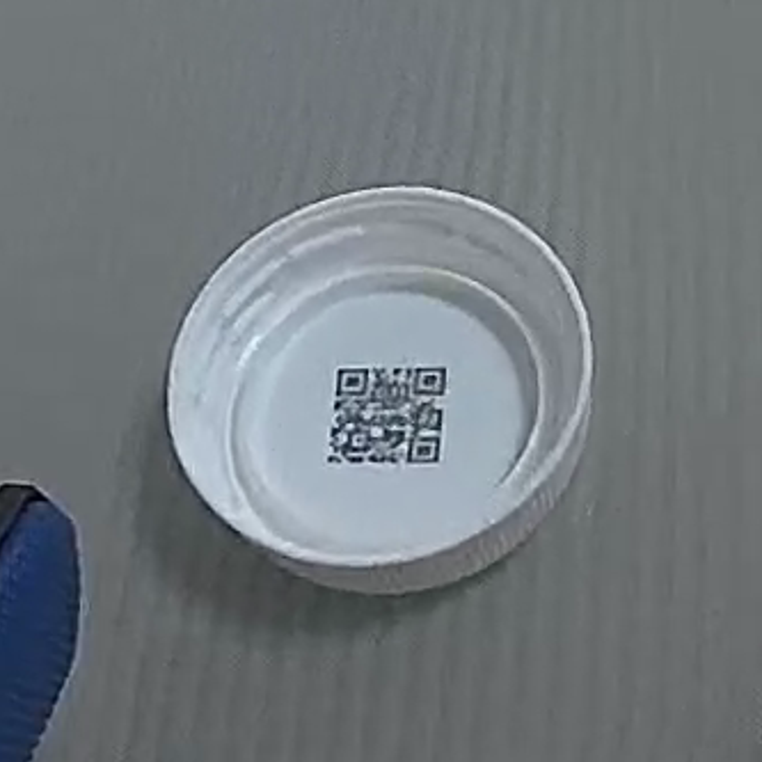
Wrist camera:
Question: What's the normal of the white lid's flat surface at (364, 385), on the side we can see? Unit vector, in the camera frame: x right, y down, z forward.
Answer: (-0.12, -0.38, -0.92)

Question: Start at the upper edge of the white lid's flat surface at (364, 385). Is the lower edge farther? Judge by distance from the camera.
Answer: no

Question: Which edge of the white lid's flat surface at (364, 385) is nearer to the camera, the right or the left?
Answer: the right edge

